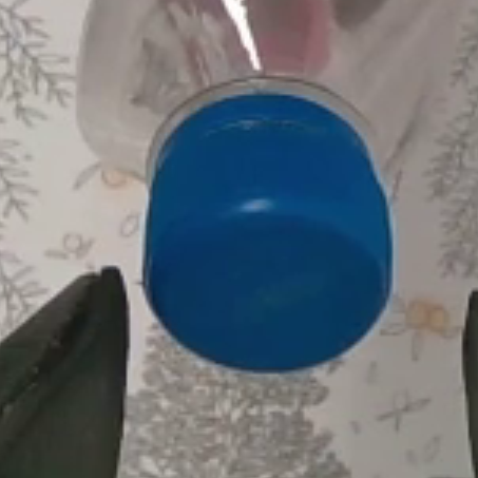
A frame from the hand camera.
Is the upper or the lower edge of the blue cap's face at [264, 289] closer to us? Upper.
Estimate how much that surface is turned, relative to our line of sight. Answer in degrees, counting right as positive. 4
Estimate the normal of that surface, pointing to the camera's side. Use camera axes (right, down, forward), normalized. (0.04, 0.58, -0.81)
